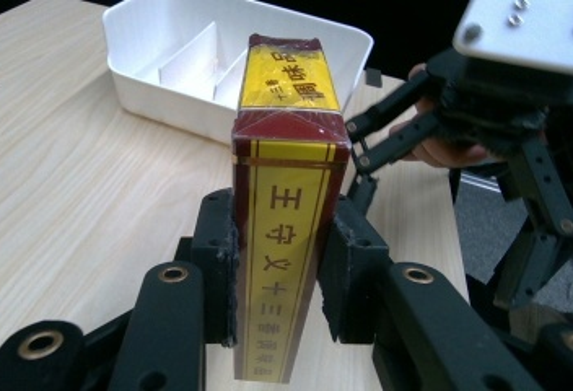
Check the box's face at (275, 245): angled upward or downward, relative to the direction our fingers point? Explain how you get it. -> Normal (right, down, forward): x=0.05, y=0.58, z=-0.81
Fingers: x=-0.12, y=-0.30, z=0.95
Result: Down
